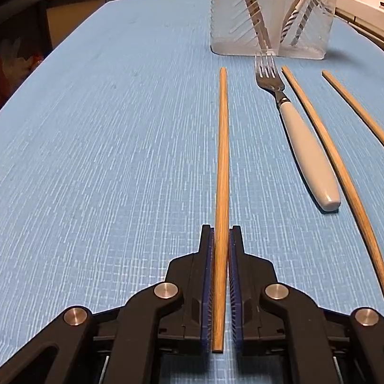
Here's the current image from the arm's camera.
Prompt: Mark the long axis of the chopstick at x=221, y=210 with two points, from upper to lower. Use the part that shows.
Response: x=224, y=67 and x=218, y=352

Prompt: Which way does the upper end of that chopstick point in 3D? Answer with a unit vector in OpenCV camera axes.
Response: [0.09, -0.73, 0.68]

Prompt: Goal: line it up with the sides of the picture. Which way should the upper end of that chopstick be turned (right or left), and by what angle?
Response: Turn it 1° left.

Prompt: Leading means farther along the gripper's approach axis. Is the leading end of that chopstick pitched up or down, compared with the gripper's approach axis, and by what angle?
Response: 25° up.

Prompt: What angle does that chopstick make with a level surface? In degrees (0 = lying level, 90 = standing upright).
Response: 1°.

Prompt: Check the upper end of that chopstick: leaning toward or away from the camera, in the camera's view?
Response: Away from the camera.

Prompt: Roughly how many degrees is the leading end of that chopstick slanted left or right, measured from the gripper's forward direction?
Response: 1° right.

